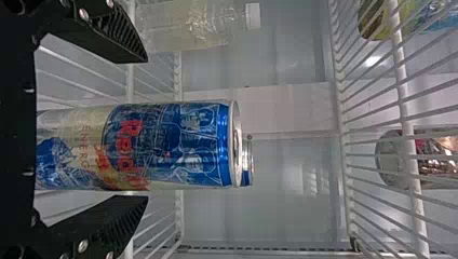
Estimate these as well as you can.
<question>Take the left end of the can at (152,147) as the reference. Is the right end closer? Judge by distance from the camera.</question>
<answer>yep</answer>
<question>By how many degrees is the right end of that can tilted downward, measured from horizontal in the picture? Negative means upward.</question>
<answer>-3</answer>
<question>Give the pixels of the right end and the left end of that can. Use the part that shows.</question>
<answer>(242,143) and (35,153)</answer>
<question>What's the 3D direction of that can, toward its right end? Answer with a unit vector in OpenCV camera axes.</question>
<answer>(1.00, -0.05, -0.07)</answer>
